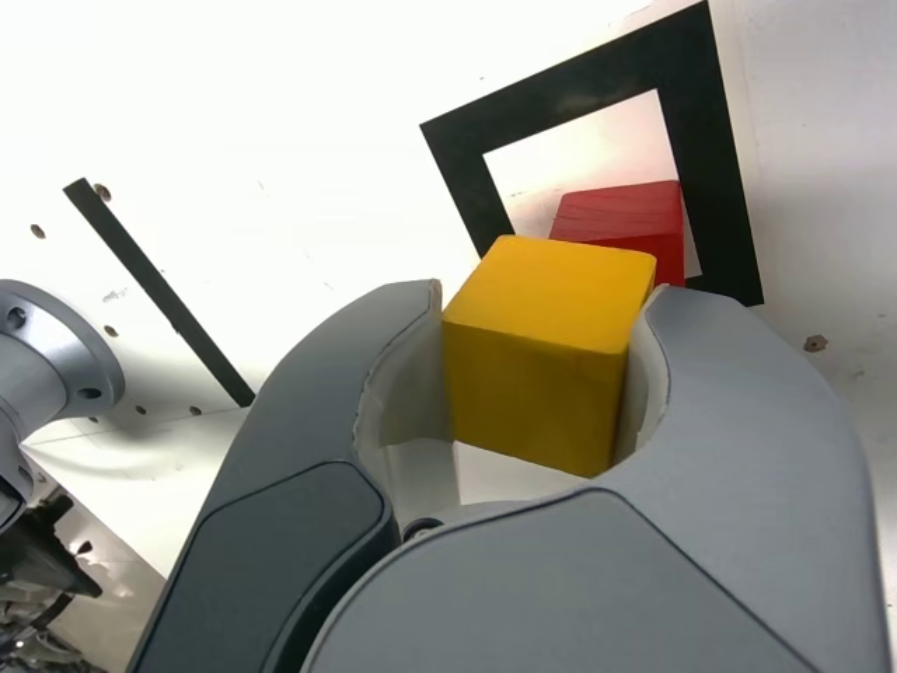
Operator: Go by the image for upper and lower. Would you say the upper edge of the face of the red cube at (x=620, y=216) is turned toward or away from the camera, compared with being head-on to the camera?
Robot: away from the camera
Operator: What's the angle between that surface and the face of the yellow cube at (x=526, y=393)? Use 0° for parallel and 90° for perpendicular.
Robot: 81 degrees
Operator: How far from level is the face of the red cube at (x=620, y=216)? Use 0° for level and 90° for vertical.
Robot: 89 degrees
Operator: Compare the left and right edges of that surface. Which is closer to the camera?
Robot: the right edge
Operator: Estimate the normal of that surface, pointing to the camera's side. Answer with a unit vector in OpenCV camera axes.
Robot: (-0.23, -0.80, -0.56)
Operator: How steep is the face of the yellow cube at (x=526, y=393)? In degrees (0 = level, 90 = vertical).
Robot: 9 degrees
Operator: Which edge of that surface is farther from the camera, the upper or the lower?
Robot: the lower edge
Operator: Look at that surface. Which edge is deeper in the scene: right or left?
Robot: the left edge
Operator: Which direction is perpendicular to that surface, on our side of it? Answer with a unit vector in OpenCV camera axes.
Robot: (-0.37, 0.47, -0.80)
